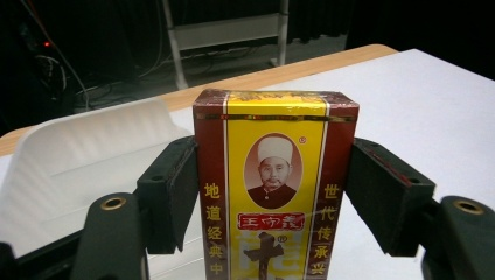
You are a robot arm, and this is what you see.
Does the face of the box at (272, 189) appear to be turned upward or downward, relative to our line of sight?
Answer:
downward
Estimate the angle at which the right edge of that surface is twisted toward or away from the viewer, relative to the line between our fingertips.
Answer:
0 degrees
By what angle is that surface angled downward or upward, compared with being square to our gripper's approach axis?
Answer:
2 degrees downward
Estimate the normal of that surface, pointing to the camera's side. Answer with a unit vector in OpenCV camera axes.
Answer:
x=0.00, y=0.34, z=-0.94
